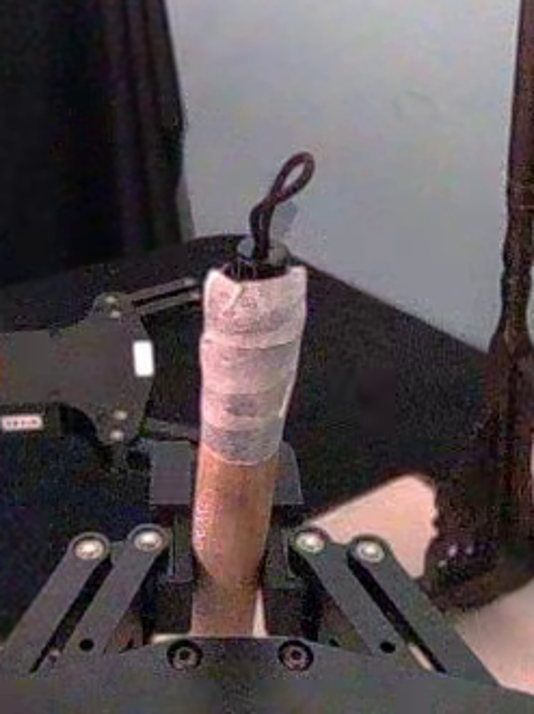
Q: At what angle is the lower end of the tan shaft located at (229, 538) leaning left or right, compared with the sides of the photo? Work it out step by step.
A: Ends: lower (223, 637); upper (235, 447)
Result: 4 degrees left
